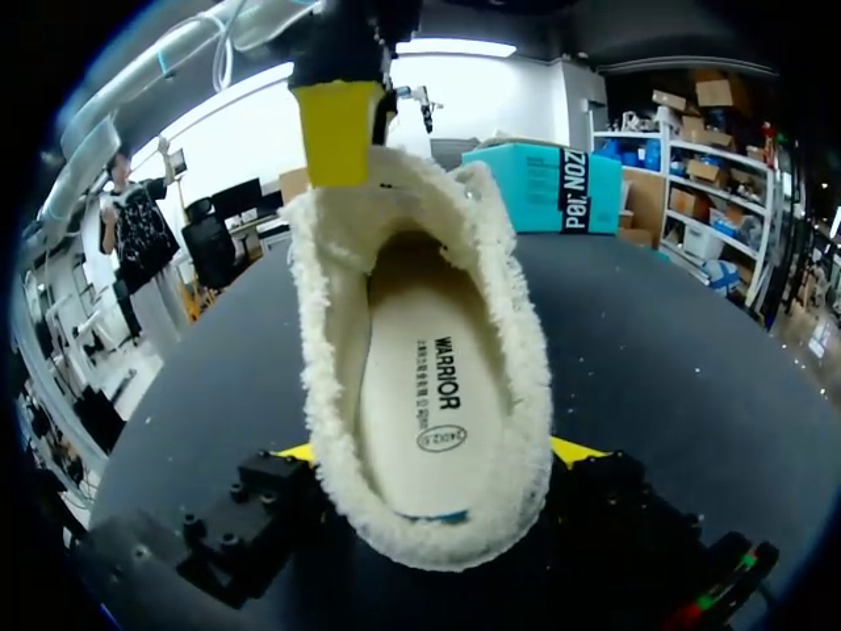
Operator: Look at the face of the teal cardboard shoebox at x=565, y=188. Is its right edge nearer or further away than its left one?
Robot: further away
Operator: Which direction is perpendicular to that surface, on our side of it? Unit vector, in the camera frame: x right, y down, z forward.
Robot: (0.09, 0.51, -0.85)
